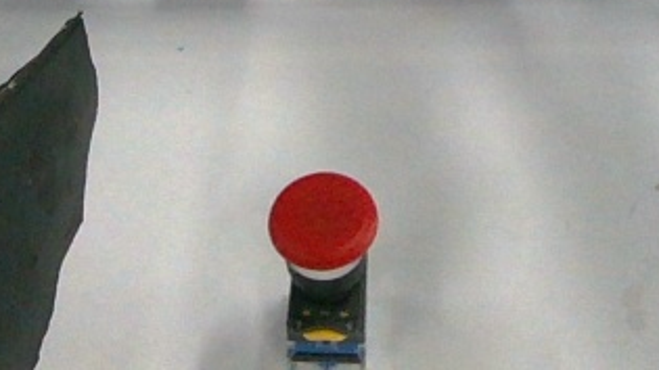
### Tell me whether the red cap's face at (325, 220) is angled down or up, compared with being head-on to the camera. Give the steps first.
Normal (right, down, forward): x=-0.01, y=-0.63, z=-0.77
Result: up

